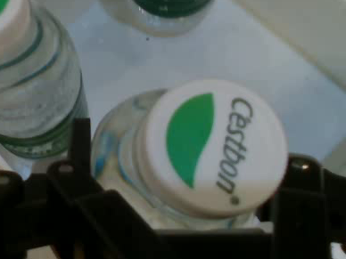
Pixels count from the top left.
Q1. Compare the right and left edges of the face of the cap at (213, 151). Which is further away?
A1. the right edge

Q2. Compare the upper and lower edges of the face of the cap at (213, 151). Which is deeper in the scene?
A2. the upper edge

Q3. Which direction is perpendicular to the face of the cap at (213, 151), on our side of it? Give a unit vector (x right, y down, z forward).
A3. (0.11, -0.32, -0.94)

